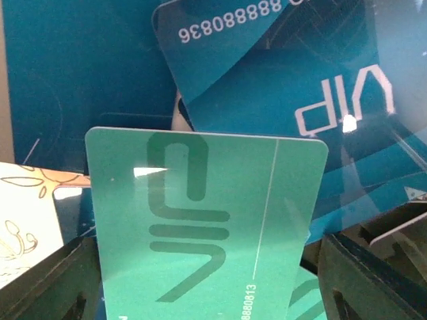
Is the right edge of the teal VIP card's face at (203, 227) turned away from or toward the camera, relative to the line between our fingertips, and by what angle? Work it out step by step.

Normal (right, down, forward): x=-0.01, y=0.50, z=-0.87
Line between the fingertips: x=1.00, y=-0.01, z=-0.01
Result: 0 deg

